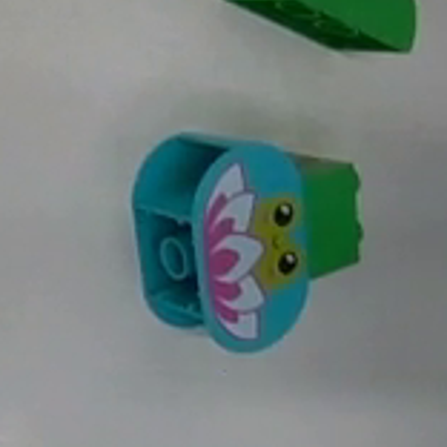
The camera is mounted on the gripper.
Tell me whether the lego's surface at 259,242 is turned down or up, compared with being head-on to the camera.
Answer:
down
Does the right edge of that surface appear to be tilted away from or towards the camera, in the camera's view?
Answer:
away
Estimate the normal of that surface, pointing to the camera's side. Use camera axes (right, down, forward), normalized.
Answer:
[0.62, 0.17, -0.77]
